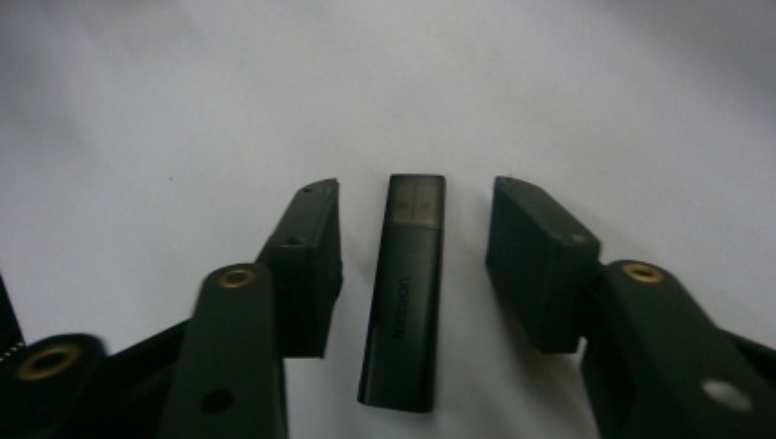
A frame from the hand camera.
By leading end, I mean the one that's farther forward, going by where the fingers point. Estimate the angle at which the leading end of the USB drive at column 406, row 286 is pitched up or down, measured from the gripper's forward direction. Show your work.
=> Ends: upper column 417, row 174; lower column 394, row 409
Axis, lower to upper (right, down, forward): [0.11, -0.93, 0.35]
Fingers: [-0.01, -0.31, 0.95]
Result: up by 52°
